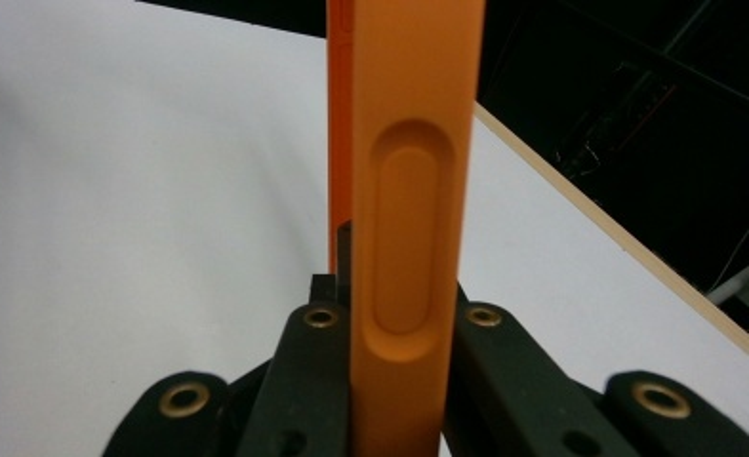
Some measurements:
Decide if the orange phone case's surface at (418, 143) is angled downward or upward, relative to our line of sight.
down
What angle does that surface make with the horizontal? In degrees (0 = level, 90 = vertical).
75°
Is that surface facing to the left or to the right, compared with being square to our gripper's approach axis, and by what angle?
left by 3°
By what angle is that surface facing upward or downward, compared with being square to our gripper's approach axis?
down by 6°
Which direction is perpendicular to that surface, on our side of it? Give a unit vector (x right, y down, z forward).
x=0.02, y=0.40, z=-0.92
